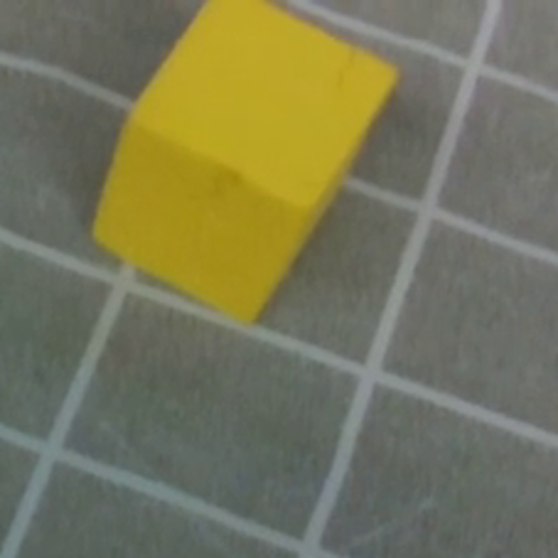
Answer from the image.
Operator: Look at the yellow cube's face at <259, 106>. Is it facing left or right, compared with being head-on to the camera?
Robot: Right
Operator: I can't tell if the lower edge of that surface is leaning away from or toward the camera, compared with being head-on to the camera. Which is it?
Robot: Toward
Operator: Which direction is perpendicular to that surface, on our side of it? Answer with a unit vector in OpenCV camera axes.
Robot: (0.27, -0.53, -0.80)
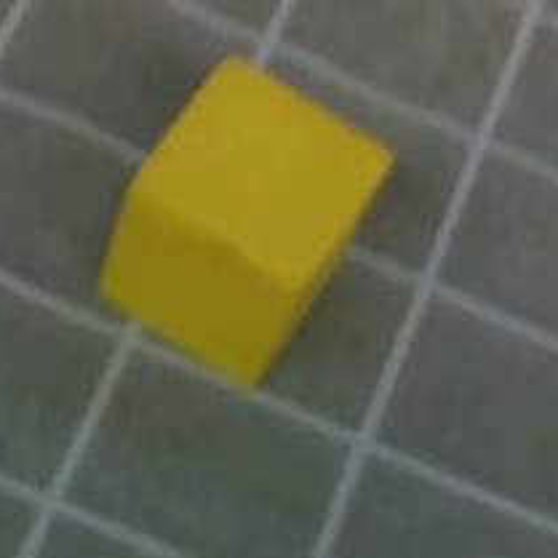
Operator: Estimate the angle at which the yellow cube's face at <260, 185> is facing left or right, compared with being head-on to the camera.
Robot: 18 degrees right
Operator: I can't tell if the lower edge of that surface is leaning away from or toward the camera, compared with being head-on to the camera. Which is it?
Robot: Toward
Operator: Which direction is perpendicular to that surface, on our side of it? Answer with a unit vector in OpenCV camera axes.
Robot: (0.26, -0.53, -0.80)
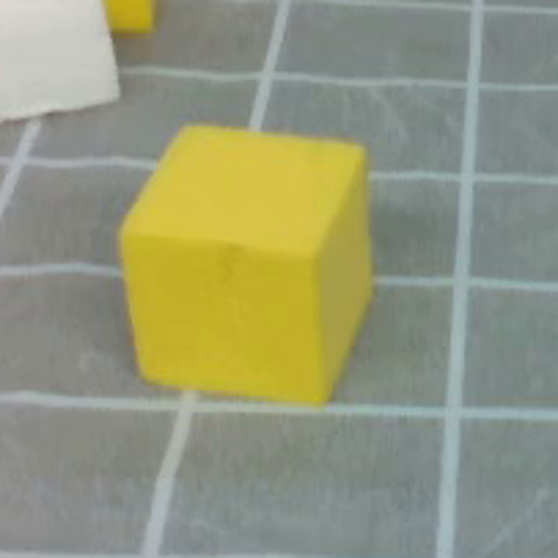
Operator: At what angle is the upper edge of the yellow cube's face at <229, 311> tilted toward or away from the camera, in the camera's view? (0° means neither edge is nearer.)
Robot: 38 degrees toward
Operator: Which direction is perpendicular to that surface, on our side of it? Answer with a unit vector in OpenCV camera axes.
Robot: (-0.27, 0.58, -0.77)
